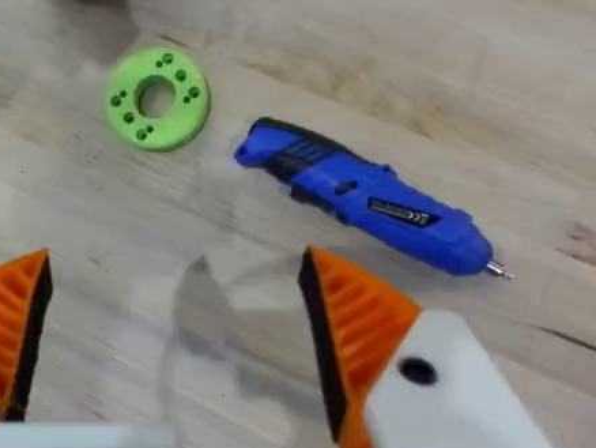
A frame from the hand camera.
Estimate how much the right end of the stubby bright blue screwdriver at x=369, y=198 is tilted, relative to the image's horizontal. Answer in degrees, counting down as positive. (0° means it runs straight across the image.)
30

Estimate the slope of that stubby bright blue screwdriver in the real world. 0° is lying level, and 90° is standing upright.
1°

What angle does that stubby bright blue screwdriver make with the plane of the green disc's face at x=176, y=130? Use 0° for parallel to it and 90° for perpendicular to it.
1°

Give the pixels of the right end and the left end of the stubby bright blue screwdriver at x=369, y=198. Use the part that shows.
x=511, y=279 and x=248, y=129

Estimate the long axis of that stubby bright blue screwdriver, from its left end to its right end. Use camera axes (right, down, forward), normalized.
x=0.85, y=0.53, z=0.01

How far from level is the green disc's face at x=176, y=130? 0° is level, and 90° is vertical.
0°

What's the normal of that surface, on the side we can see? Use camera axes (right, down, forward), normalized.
x=0.07, y=-0.06, z=-1.00

